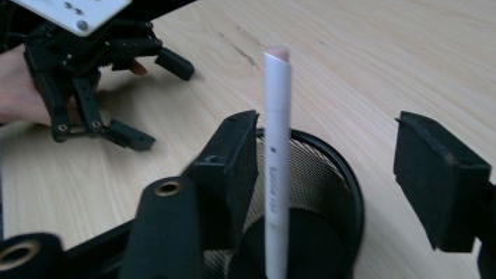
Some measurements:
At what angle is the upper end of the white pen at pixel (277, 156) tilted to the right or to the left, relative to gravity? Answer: Right by 18 degrees.
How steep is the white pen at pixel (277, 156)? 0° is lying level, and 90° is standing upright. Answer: 62 degrees.
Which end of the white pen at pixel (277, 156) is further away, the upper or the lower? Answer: Lower.
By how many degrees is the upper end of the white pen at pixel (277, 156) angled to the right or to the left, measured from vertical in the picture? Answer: Right by 1 degree.
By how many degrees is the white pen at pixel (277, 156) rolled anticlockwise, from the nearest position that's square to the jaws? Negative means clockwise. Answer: -2
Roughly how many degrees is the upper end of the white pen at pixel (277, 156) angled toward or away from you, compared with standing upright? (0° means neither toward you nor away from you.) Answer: Away by 23 degrees.
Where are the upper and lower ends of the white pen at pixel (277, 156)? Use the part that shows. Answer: (279, 46) and (275, 278)
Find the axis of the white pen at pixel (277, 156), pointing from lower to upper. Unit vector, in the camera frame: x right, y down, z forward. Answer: [-0.03, -0.89, -0.46]
